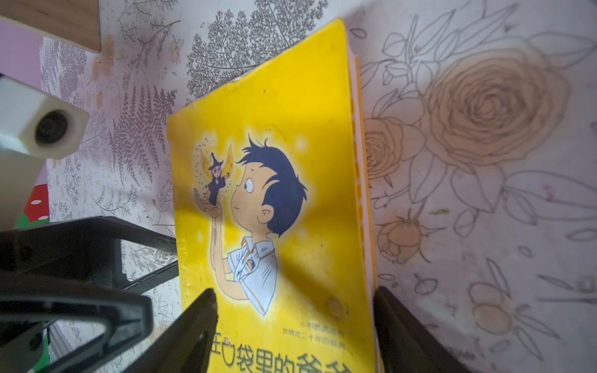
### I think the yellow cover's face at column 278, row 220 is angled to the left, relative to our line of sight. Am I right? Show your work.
Normal (right, down, forward): [-0.50, 0.04, -0.87]
Result: Yes.

